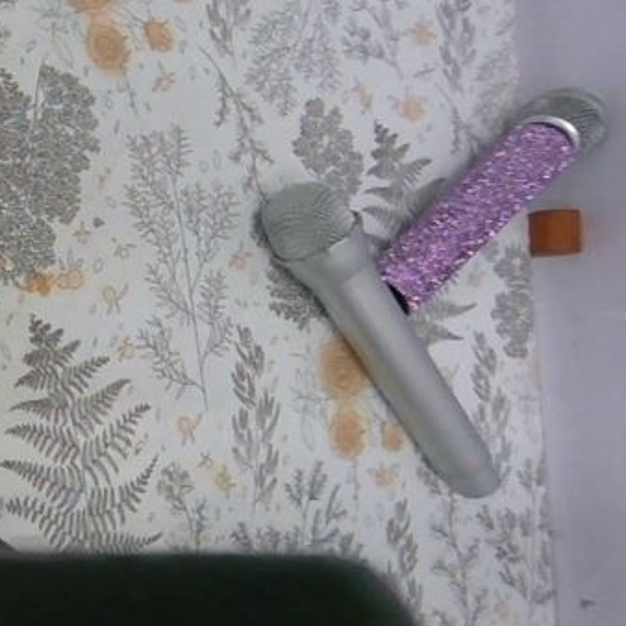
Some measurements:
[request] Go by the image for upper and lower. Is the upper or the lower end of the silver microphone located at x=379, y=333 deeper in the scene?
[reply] the lower end
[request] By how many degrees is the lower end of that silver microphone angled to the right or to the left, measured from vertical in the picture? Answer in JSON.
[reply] {"direction": "right", "degrees": 32}
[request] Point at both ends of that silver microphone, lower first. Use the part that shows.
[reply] x=482, y=497 and x=286, y=187
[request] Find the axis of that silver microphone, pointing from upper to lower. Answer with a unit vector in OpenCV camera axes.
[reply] [0.43, 0.75, 0.51]
